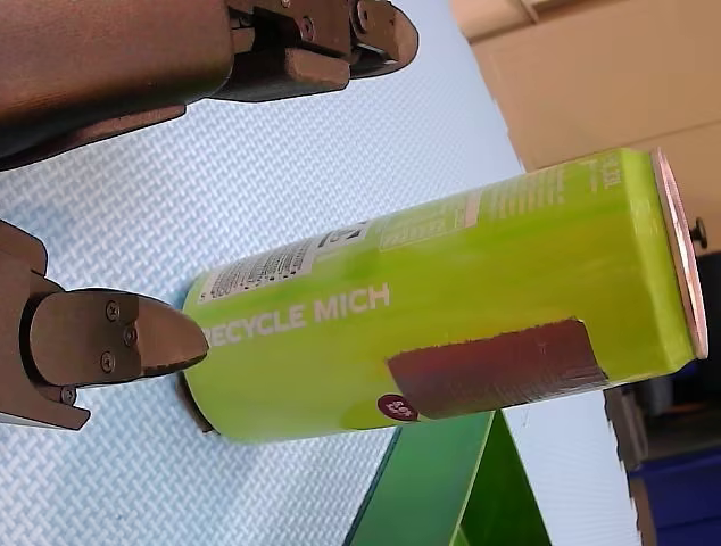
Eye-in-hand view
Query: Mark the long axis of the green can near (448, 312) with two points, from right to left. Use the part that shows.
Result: (694, 252) and (185, 373)
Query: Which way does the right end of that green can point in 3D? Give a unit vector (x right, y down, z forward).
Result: (0.86, -0.24, -0.46)
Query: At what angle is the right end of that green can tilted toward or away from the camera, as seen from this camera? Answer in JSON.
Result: {"direction": "toward", "degrees": 25}
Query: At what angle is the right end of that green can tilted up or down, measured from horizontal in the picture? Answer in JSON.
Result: {"direction": "up", "degrees": 13}
